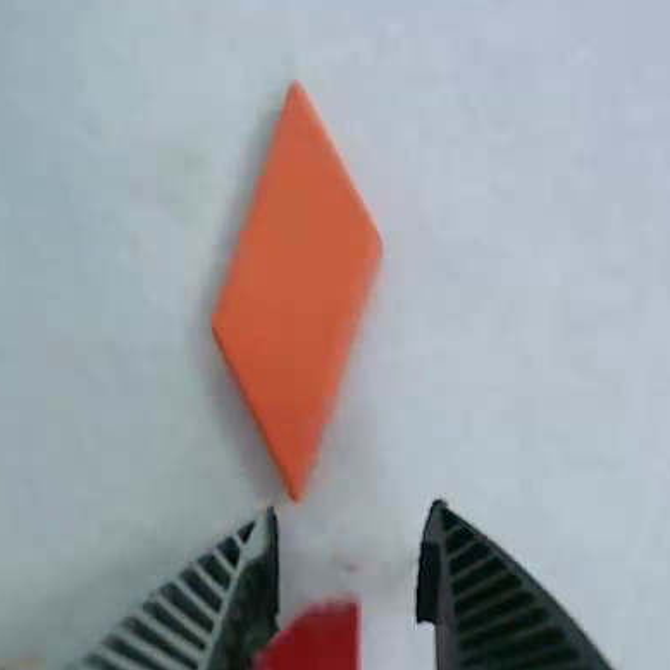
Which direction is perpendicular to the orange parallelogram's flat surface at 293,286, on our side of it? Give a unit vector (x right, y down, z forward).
x=-0.04, y=-0.14, z=-0.99
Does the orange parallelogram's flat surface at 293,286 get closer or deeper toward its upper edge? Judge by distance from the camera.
Deeper
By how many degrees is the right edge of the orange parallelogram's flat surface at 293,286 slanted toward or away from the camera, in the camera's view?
Toward by 6 degrees
